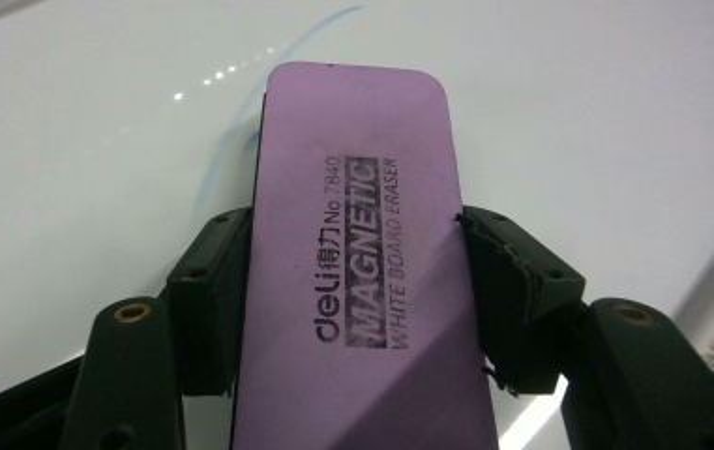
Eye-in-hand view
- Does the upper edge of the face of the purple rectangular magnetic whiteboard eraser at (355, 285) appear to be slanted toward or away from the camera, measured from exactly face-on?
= away from the camera
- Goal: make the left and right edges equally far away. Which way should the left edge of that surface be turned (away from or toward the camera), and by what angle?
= turn it 9 deg away from the camera
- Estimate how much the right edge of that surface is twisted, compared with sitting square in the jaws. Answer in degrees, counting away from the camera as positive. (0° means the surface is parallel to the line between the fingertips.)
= 4
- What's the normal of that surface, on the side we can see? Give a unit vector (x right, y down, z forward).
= x=0.16, y=-0.40, z=-0.90
